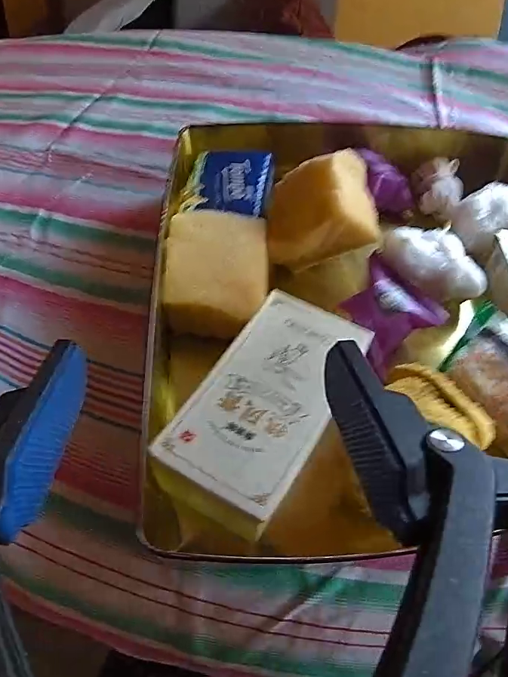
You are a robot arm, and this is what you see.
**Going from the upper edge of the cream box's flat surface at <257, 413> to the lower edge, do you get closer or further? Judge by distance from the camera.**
Closer

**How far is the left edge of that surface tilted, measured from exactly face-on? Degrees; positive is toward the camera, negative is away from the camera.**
3

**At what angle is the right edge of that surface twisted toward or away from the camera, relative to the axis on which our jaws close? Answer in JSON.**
{"direction": "toward", "degrees": 4}

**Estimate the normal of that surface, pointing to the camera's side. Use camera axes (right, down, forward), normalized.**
(0.03, -0.56, -0.83)

